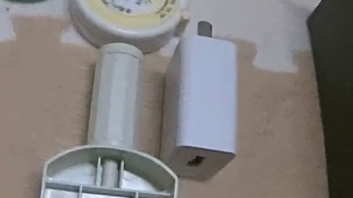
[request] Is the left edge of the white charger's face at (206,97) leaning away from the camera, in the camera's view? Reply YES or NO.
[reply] NO
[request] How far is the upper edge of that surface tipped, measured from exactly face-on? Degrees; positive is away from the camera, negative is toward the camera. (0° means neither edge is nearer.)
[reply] 26
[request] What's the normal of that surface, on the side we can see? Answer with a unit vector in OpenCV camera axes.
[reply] (0.26, -0.42, -0.87)
